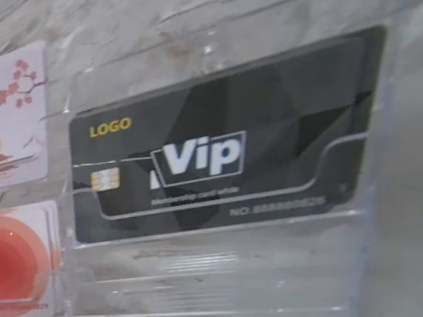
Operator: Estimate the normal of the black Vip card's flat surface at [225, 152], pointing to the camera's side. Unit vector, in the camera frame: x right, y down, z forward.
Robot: (-0.03, 0.24, -0.97)
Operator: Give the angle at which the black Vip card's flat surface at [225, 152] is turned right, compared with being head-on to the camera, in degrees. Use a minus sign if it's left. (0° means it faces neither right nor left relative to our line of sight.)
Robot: -1
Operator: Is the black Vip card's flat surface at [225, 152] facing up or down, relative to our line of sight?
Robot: down
